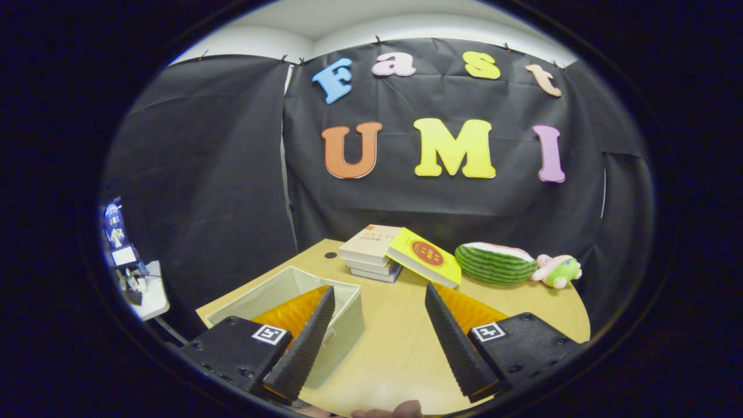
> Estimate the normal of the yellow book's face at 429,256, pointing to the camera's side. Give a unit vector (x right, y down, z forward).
x=0.43, y=-0.80, z=-0.42
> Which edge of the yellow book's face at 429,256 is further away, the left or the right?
right
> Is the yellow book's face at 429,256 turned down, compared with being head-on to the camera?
nope
